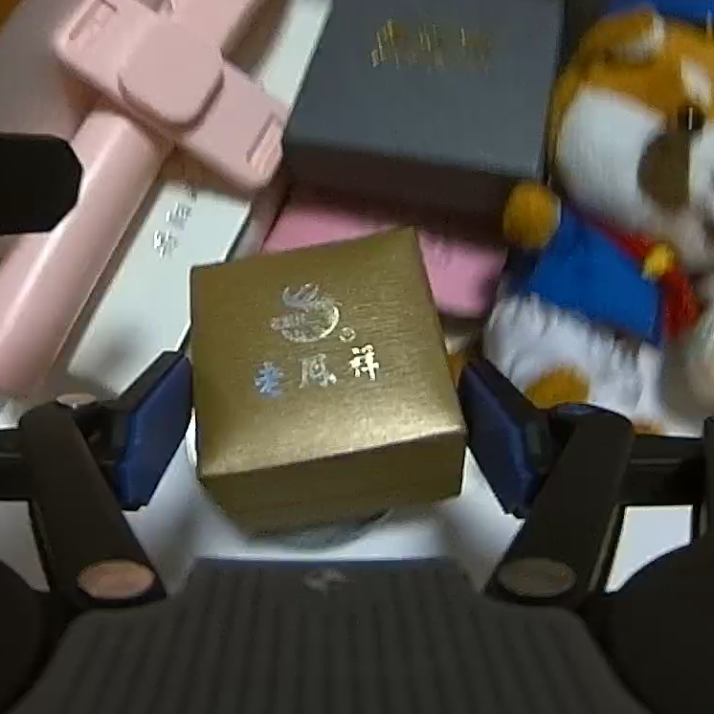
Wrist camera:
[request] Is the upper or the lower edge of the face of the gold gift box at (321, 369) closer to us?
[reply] lower
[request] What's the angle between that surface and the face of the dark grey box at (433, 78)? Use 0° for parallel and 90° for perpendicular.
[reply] 13°
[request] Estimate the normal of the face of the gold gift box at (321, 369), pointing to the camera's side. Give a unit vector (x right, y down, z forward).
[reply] [-0.09, -0.45, -0.89]
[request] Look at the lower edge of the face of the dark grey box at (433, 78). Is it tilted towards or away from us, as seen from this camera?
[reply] towards
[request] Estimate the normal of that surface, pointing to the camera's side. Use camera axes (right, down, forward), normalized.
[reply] [-0.18, -0.26, -0.95]
